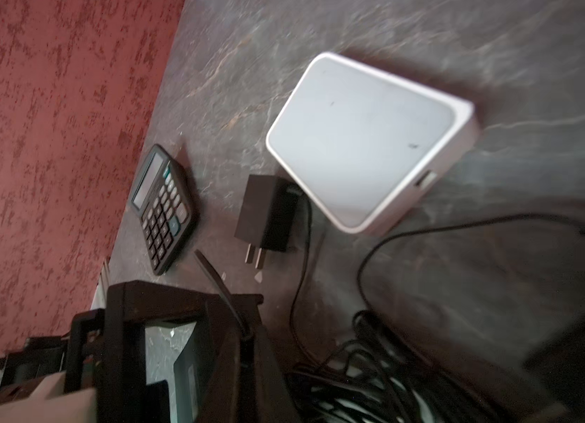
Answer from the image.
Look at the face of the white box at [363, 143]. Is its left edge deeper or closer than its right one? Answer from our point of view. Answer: deeper
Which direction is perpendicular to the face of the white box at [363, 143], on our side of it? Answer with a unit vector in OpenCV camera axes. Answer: [-0.62, -0.20, -0.76]
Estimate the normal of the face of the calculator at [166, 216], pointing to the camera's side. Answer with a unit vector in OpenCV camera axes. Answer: [-0.54, -0.10, -0.83]
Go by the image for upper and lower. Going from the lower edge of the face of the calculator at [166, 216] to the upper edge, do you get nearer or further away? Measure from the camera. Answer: further away
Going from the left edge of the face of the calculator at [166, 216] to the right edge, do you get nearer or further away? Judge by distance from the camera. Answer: nearer
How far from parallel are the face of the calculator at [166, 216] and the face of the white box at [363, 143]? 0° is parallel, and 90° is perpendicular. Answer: 8 degrees
